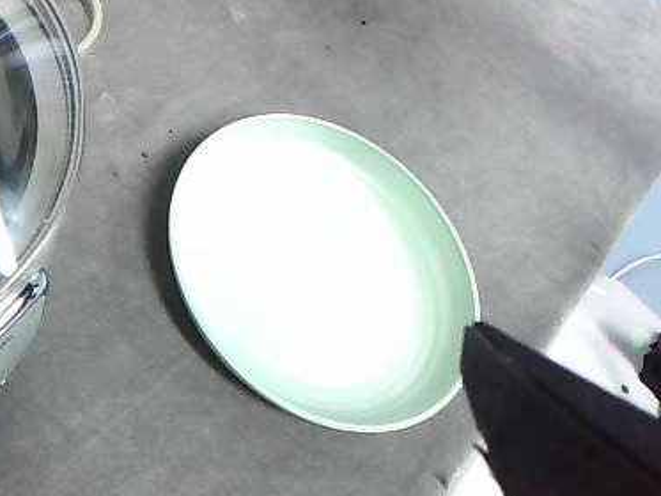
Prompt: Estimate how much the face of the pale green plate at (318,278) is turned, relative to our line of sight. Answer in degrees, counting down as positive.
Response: -29

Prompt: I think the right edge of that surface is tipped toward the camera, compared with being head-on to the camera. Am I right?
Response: no

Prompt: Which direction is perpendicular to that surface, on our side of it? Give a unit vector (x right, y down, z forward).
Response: (0.48, -0.46, -0.75)

